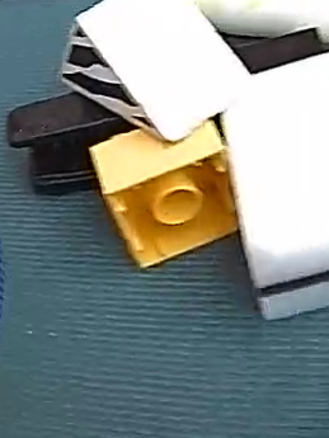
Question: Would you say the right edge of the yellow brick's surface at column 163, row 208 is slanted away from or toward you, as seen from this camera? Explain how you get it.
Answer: Normal (right, down, forward): [0.21, 0.61, -0.77]
Result: away from me

